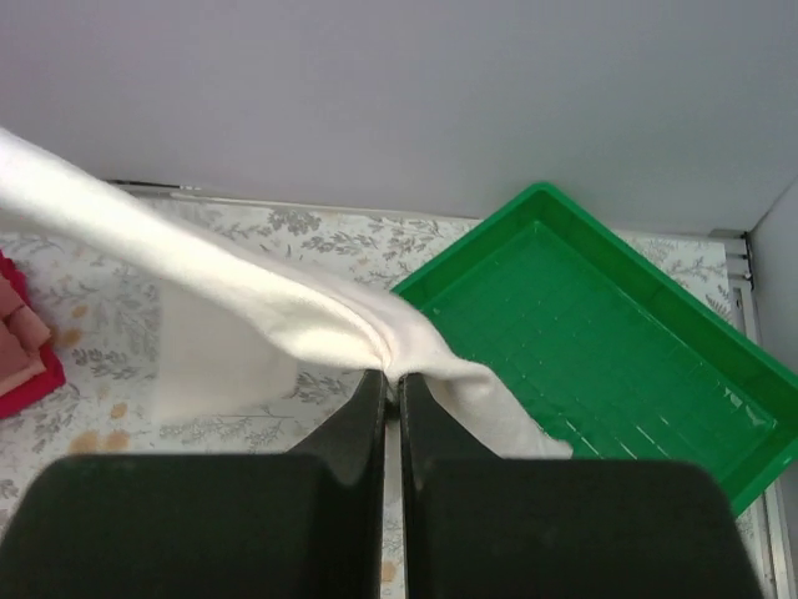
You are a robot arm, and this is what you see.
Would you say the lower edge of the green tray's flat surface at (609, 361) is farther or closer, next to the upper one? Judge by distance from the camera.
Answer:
closer
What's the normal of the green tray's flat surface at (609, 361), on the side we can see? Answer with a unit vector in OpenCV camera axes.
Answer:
(-0.14, -0.44, -0.88)
